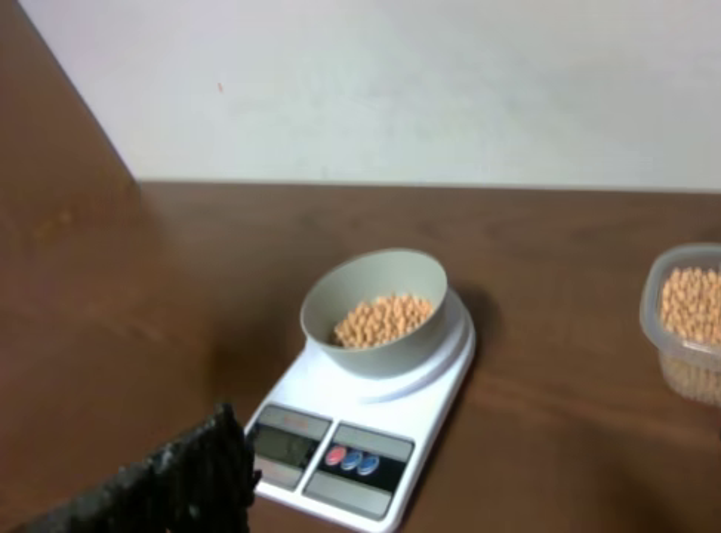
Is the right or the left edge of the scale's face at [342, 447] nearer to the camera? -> right
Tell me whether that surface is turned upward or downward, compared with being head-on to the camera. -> up
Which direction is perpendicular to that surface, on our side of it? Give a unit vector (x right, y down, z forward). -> (-0.35, -0.71, -0.61)
